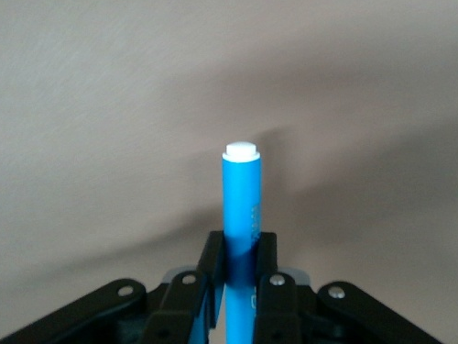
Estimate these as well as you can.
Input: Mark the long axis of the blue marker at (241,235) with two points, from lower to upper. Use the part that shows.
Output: (239,343) and (242,142)
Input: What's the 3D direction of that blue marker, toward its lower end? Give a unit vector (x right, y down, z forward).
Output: (0.00, 0.94, 0.33)
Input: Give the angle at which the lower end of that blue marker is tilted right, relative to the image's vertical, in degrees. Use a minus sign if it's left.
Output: -1
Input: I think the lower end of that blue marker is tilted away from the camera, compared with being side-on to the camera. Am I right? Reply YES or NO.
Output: YES
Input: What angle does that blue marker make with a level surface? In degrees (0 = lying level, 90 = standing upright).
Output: 2°
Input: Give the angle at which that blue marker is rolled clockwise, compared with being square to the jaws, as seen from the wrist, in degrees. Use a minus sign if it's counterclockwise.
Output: 2
